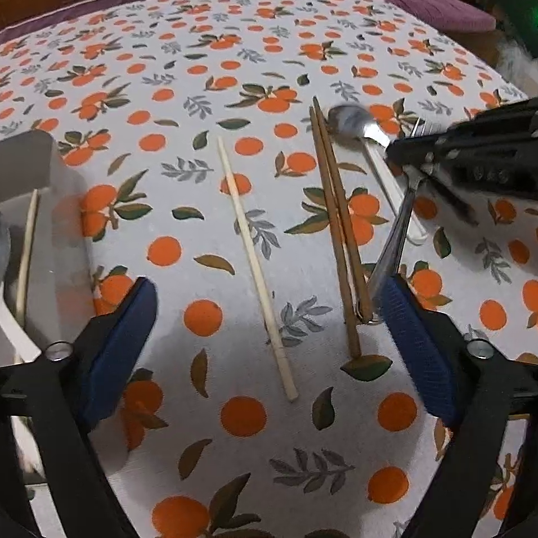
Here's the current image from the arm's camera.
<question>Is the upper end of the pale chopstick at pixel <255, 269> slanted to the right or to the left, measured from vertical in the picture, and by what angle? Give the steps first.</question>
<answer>Ends: upper <219, 136>; lower <294, 400>
Result: Left by 16 deg.</answer>
